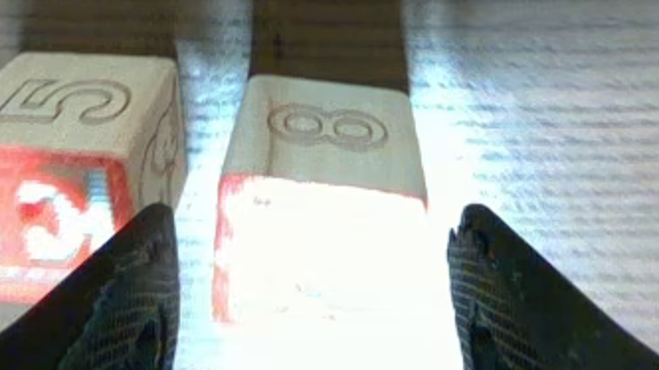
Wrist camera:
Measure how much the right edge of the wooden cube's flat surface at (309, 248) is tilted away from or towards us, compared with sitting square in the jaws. towards by 2°
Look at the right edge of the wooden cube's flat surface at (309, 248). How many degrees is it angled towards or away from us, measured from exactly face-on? towards by 3°
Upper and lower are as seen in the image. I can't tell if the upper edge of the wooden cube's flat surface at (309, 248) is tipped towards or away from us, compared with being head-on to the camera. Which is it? towards
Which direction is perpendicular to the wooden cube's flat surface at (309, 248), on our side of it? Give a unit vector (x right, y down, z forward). x=-0.01, y=0.56, z=-0.83
